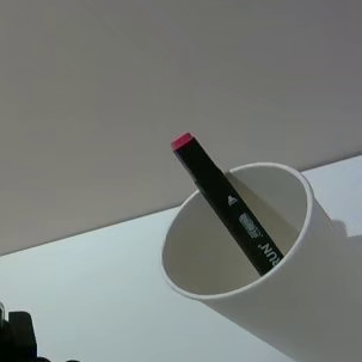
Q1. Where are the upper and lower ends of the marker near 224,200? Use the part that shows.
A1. 179,137 and 274,268

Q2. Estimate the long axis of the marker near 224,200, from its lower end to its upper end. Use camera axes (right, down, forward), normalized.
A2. x=-0.55, y=-0.83, z=-0.07

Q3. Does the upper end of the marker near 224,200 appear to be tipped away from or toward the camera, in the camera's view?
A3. Toward

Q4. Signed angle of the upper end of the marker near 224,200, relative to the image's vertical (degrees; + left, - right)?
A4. 36

